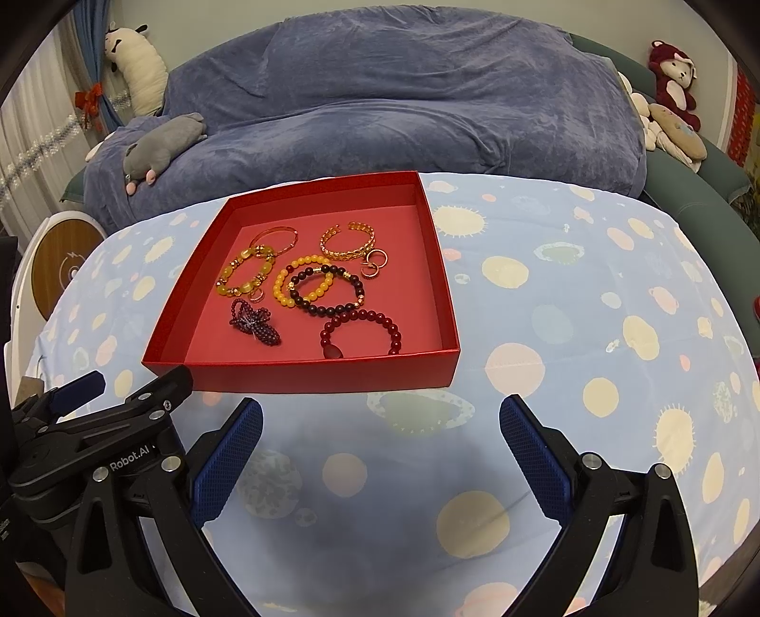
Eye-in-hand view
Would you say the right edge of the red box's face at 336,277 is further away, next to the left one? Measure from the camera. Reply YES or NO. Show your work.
Normal (right, down, forward): (-0.09, -0.62, -0.78)
Result: NO
